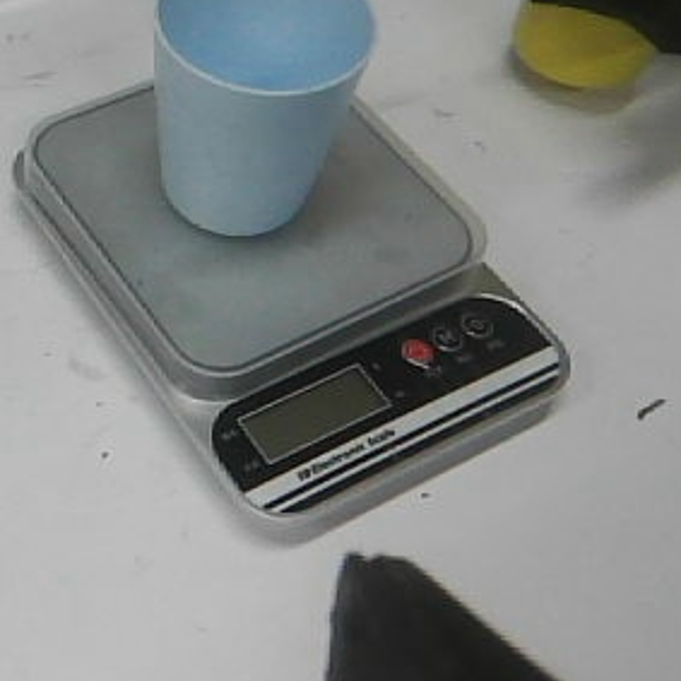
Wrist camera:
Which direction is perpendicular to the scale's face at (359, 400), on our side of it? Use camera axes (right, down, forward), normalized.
x=0.27, y=-0.52, z=-0.81
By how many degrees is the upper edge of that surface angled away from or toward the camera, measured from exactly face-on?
away by 30°
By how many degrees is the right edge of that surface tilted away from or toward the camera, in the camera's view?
away by 19°
